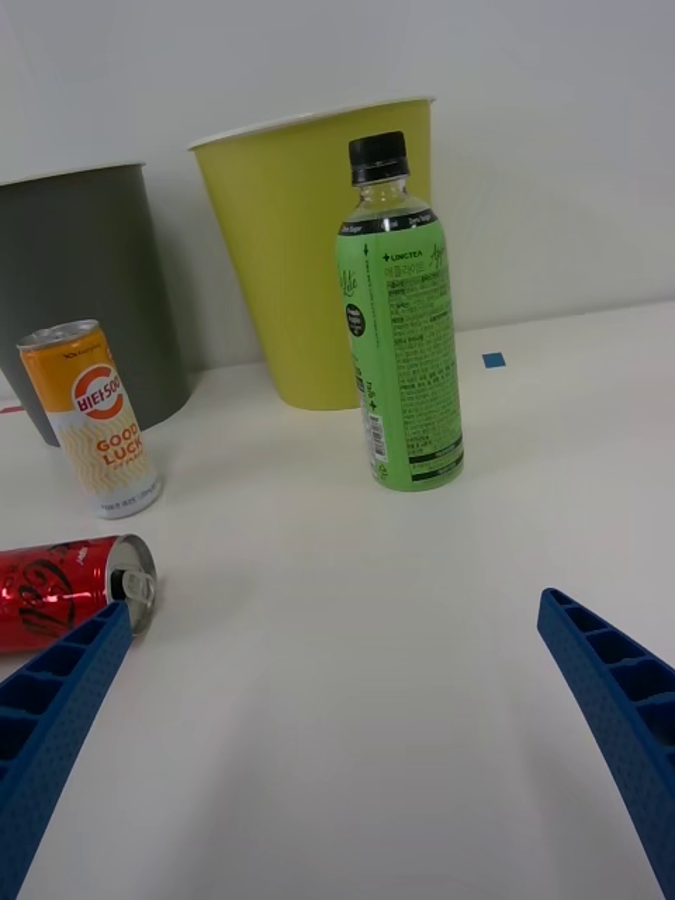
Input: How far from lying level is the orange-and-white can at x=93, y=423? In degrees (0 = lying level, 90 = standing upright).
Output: 89°
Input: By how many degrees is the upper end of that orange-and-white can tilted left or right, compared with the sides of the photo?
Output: 23° left
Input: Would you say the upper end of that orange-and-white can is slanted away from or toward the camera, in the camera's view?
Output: Toward
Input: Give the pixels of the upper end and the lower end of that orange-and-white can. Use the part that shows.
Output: x=52, y=327 and x=132, y=514
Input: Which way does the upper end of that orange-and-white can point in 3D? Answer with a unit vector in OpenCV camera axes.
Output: x=-0.18, y=-0.87, z=-0.46
